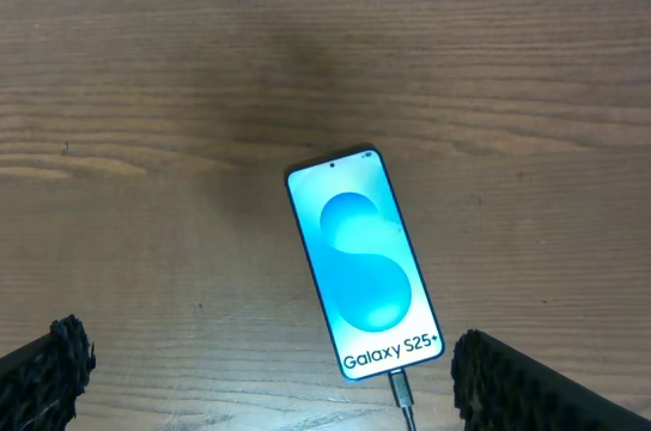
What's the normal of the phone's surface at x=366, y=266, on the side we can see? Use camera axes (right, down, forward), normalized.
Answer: [0.06, -0.15, -0.99]
